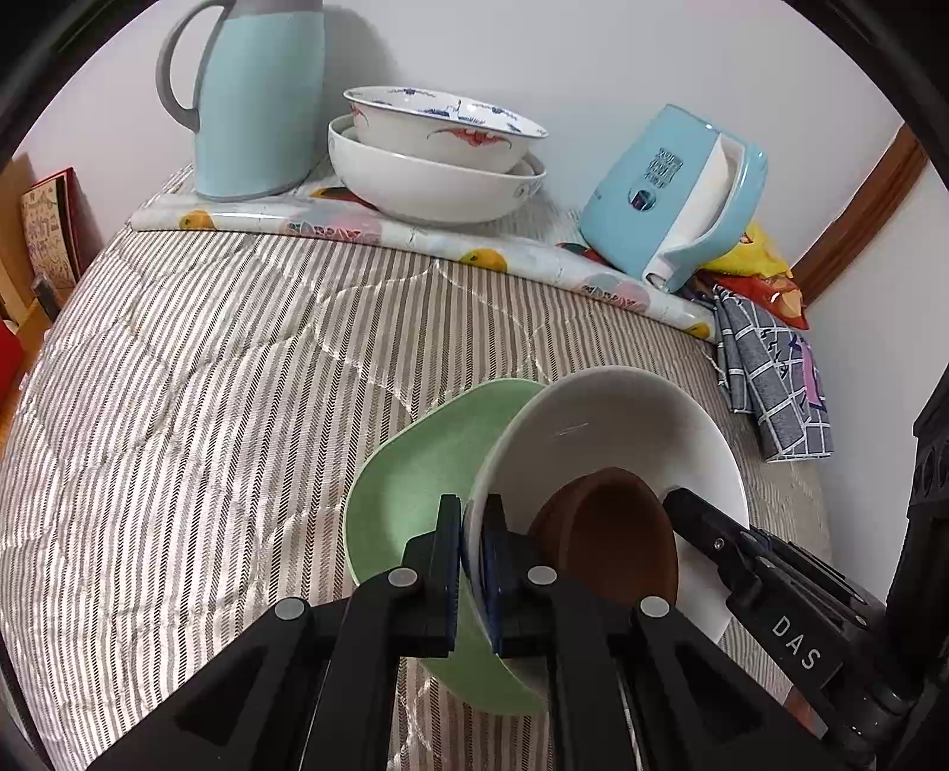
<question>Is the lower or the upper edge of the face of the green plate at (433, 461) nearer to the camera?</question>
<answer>Lower.</answer>
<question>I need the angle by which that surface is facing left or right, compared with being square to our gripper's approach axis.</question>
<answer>20 degrees right.</answer>
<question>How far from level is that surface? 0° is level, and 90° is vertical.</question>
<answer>8 degrees.</answer>
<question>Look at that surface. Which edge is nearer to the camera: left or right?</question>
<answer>Left.</answer>
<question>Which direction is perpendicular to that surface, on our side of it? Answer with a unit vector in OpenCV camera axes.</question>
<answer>x=0.31, y=-0.38, z=-0.87</answer>
